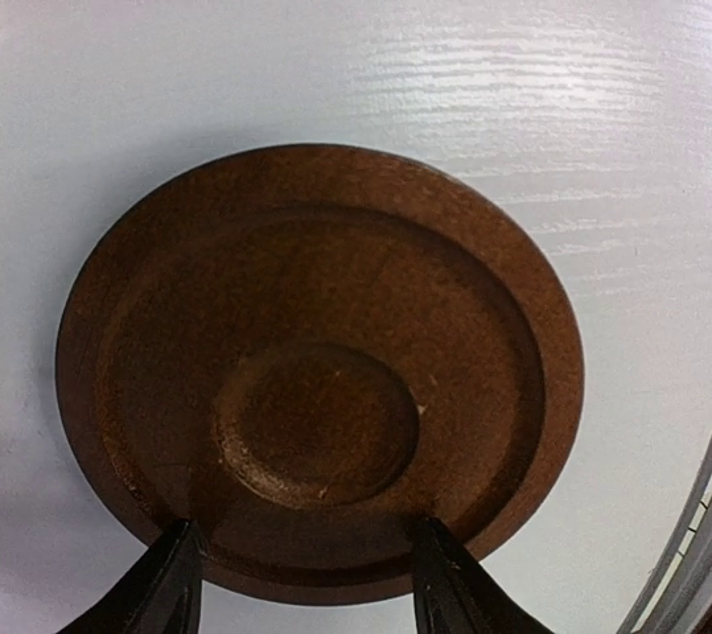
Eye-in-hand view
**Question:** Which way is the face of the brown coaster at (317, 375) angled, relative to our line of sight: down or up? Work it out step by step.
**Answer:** Normal (right, down, forward): (0.03, 0.33, -0.95)
Result: down

